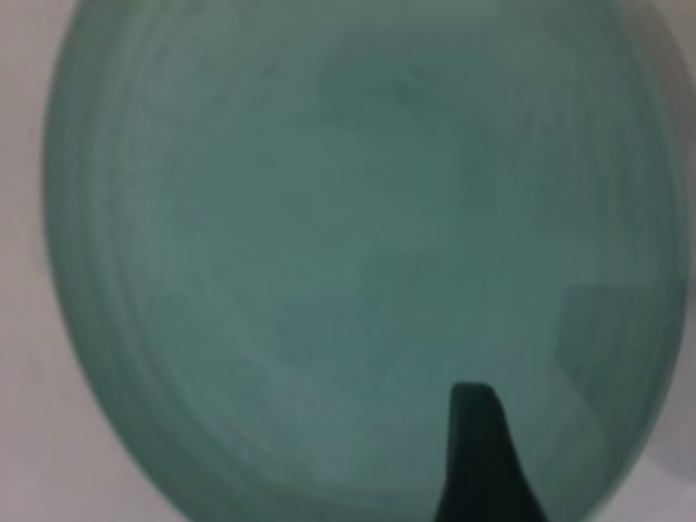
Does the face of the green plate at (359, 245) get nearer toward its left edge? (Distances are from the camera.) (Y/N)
N

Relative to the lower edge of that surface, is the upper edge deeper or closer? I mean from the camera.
closer

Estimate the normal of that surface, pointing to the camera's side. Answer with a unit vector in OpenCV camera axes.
[-0.51, 0.16, -0.84]

